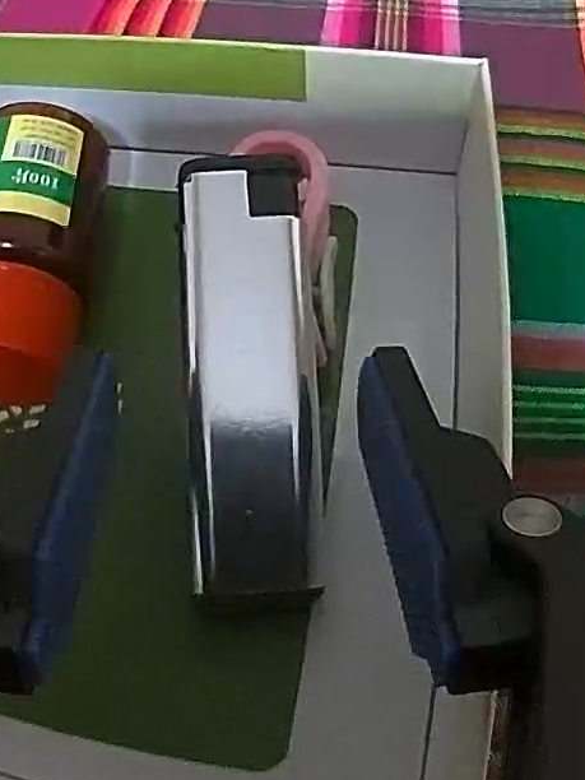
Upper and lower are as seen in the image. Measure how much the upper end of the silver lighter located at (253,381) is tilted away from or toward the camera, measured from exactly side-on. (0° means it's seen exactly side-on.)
away from the camera by 7°
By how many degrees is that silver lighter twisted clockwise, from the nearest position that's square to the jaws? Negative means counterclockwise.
-4
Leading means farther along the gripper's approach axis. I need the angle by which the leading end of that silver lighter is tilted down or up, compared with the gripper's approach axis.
up by 53°
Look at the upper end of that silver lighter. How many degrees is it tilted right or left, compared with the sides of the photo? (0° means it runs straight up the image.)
left by 3°
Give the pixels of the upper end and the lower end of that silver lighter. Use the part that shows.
(239,156) and (265,604)
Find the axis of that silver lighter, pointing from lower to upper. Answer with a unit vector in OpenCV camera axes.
[-0.07, -0.99, 0.11]
